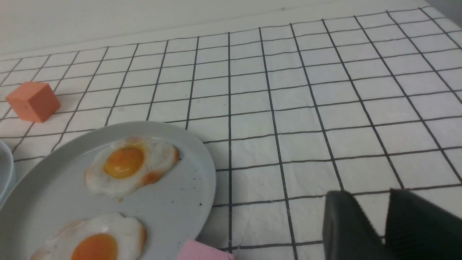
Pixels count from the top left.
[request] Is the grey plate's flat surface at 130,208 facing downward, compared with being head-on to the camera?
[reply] No.
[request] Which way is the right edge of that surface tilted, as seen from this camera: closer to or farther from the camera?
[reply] Closer.
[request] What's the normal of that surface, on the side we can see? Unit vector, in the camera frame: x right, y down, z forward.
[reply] [-0.14, -0.72, -0.68]
